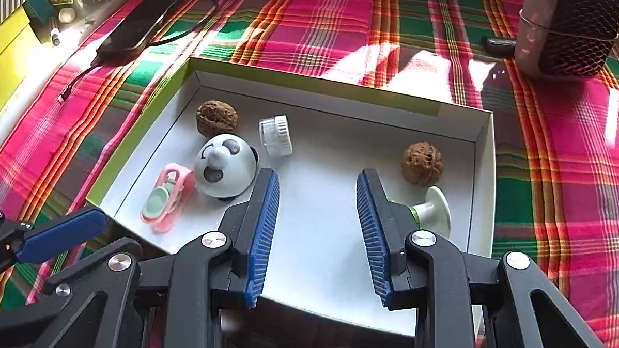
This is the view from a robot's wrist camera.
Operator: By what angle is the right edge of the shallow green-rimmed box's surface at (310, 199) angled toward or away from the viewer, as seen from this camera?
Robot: toward by 5 degrees
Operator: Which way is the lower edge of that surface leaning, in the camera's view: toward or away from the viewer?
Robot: toward
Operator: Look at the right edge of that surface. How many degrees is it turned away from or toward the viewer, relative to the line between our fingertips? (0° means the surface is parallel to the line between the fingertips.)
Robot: toward by 4 degrees
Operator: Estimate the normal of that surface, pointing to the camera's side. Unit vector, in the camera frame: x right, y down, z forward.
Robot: (-0.08, -0.48, -0.88)
